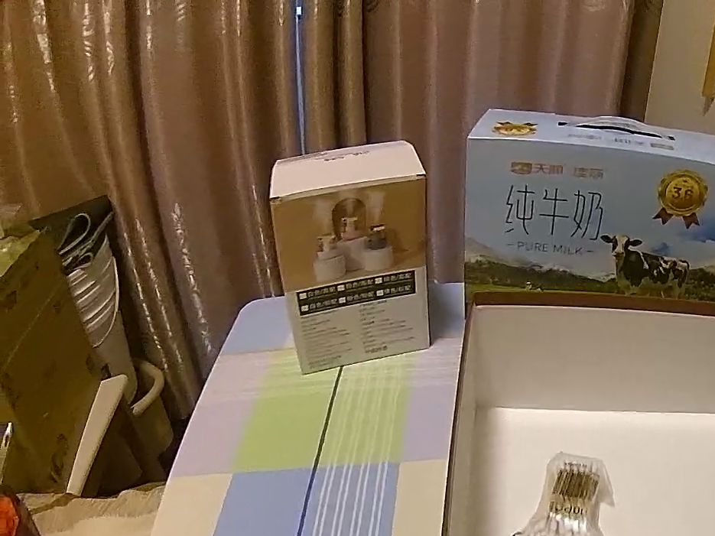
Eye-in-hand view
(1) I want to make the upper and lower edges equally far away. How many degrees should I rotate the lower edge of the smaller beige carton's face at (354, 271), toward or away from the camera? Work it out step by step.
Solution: Normal (right, down, forward): x=0.11, y=0.44, z=-0.89
Result: turn it 27° toward the camera
